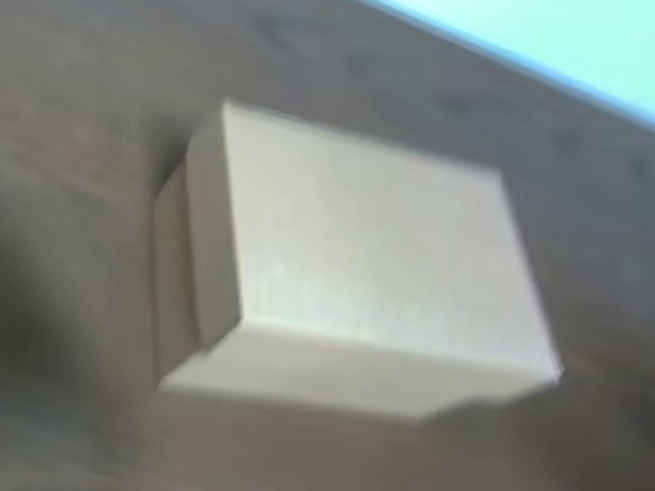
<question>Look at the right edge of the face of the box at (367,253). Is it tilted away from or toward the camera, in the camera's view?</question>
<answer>away</answer>
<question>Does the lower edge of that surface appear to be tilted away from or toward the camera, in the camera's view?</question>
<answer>toward</answer>
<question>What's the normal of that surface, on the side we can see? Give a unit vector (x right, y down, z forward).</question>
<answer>x=0.58, y=-0.47, z=-0.66</answer>
